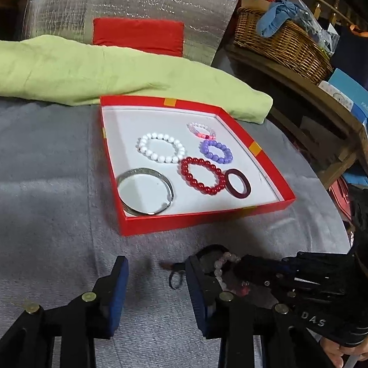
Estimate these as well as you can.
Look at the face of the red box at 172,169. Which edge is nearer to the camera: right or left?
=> the left edge
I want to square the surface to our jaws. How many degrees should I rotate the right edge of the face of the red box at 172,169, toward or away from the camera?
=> turn it toward the camera by 12°
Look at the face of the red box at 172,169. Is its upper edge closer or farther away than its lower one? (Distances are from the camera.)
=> farther away
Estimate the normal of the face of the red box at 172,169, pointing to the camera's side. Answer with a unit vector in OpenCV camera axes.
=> [0.33, -0.67, -0.66]
